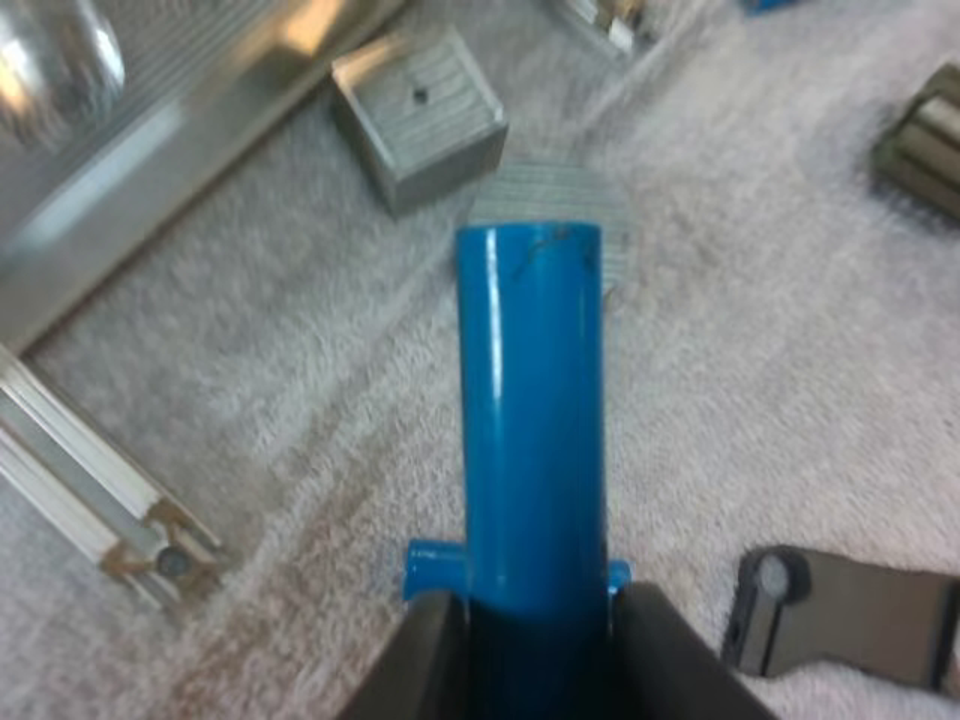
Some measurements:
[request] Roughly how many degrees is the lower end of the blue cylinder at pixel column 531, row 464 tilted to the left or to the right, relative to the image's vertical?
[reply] 2 degrees right.
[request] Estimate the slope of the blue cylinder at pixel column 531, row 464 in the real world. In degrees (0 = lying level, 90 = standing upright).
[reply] 16 degrees.
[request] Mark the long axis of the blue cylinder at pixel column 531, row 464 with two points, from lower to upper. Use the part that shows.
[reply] column 542, row 719 and column 521, row 224
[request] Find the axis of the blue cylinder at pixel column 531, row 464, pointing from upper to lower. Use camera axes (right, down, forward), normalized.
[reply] (0.04, 1.00, 0.05)
